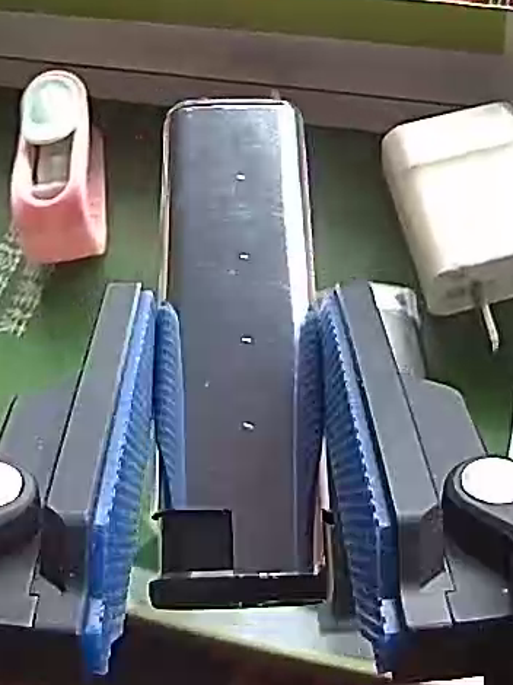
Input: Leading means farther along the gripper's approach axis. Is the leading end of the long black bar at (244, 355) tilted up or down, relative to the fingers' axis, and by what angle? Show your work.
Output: Ends: upper (241, 98); lower (247, 610)
Axis, lower to upper (right, down, forward): [-0.02, -0.93, 0.38]
Fingers: [-0.03, -0.52, 0.86]
Result: 37° up.
